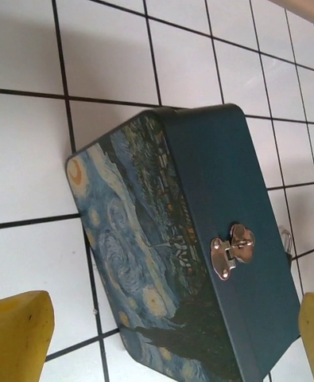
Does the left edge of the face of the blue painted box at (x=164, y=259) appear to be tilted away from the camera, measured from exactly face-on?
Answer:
Yes.
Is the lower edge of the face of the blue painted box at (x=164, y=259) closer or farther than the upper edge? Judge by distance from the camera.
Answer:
Farther.
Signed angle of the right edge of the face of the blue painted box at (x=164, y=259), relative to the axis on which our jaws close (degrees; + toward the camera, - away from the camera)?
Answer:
45
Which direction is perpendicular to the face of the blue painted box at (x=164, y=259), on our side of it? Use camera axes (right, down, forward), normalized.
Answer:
x=-0.74, y=0.26, z=-0.62
